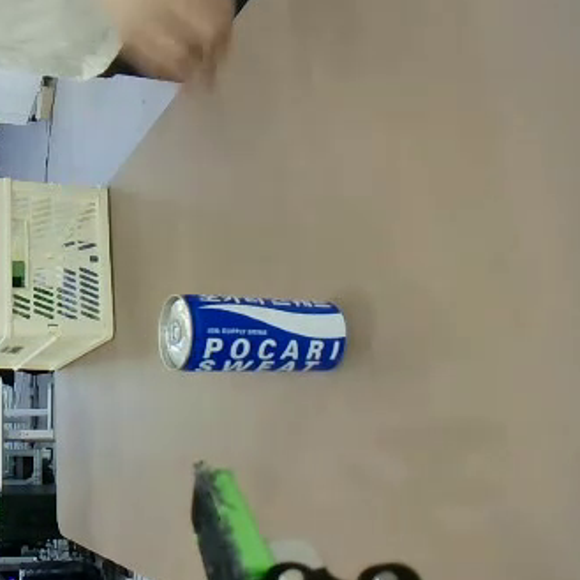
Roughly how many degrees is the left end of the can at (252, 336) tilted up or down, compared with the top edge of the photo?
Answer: Up by 2°
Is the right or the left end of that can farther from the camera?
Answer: The right end
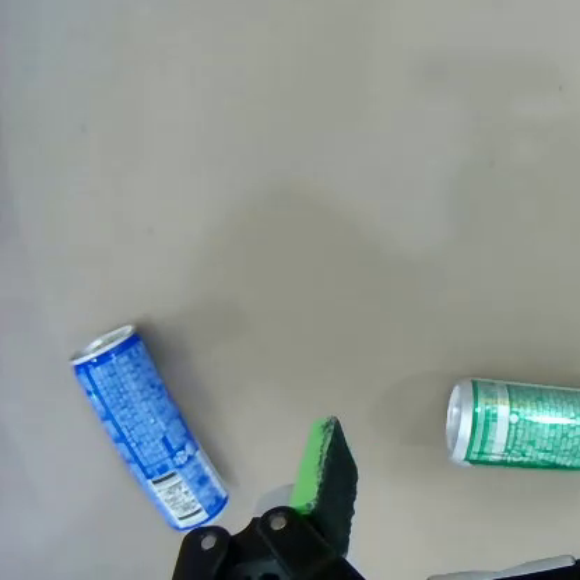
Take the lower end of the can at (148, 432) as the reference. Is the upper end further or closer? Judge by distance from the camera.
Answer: Closer
